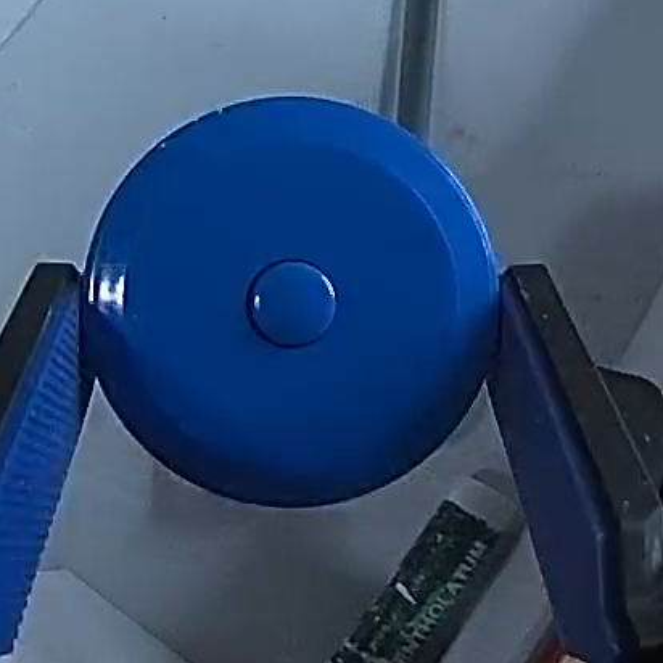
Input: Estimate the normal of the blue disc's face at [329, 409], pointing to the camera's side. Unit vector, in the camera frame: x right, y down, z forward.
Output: [0.02, 0.03, -1.00]
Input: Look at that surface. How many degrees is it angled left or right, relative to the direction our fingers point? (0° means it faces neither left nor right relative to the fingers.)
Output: 2 degrees left
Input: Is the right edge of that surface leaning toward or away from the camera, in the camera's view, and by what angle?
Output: 1 degree away
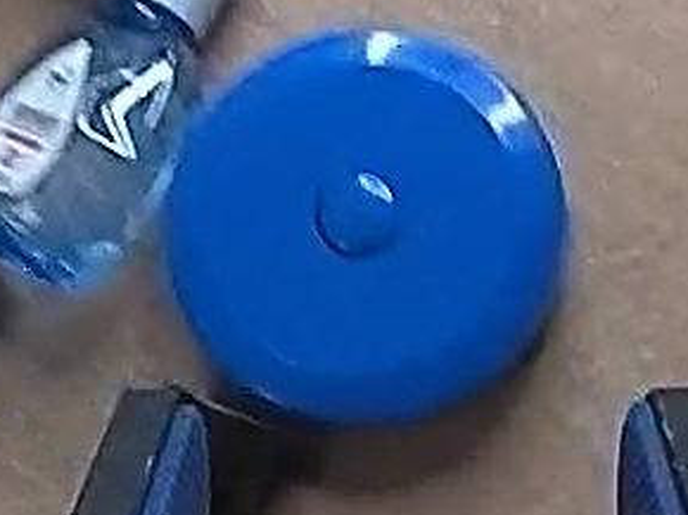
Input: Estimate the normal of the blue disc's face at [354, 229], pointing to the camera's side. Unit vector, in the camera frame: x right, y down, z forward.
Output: [-0.17, -0.16, -0.97]
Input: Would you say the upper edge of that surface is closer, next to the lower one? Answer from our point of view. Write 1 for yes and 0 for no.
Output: 0
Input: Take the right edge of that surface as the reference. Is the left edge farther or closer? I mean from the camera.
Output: farther
